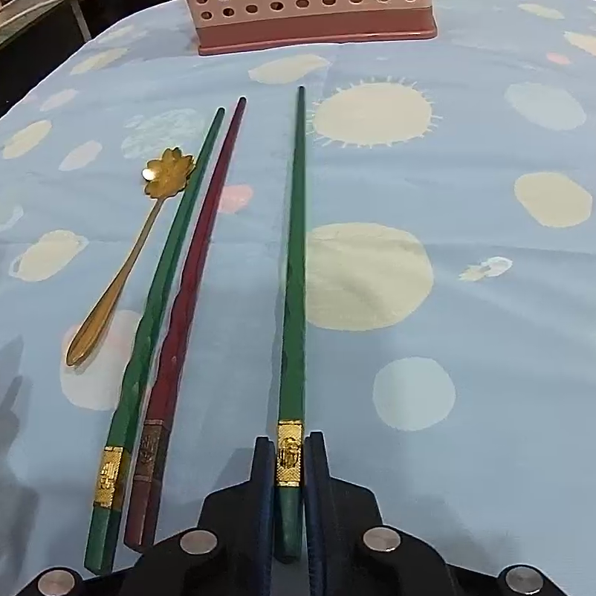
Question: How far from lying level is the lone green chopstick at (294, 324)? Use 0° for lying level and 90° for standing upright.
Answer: 2°

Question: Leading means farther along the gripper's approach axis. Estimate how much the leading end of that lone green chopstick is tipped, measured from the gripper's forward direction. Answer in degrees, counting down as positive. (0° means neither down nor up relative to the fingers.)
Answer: -40

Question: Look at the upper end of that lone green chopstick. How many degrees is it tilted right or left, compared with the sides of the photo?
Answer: 2° right

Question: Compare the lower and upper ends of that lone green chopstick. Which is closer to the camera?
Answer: the lower end

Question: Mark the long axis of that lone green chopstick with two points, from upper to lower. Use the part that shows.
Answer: (301, 86) and (286, 562)

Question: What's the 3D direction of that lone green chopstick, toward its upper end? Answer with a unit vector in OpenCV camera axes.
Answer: (0.02, -0.77, 0.64)

